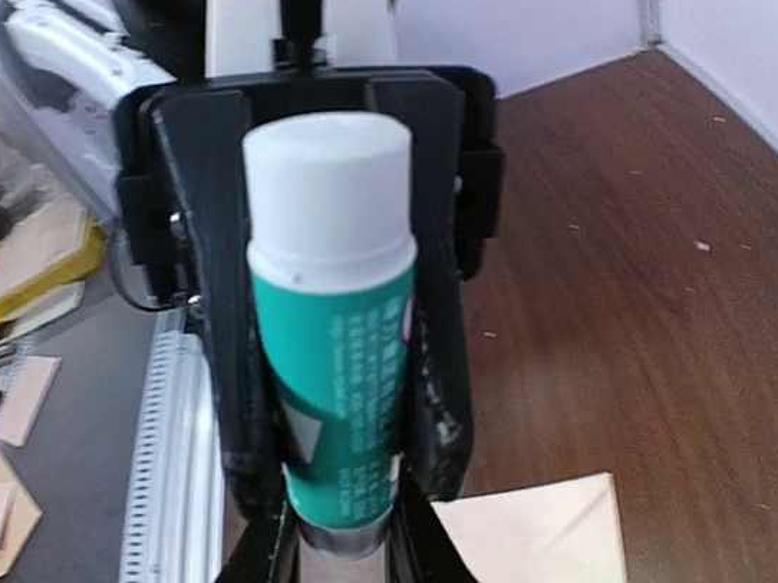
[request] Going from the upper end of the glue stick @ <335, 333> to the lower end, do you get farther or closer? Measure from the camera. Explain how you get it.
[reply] Ends: lower <349, 553>; upper <321, 112>
Axis, upper to lower (right, down, forward): x=0.00, y=0.87, z=0.49
Result: farther
